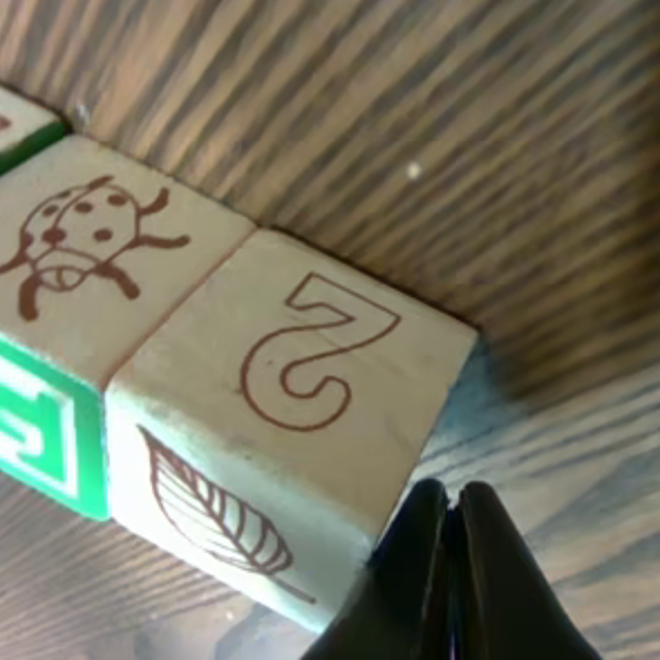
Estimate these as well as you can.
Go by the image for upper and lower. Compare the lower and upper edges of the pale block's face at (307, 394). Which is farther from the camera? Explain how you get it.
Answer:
Normal (right, down, forward): x=0.11, y=-0.59, z=-0.80
Result: Upper.
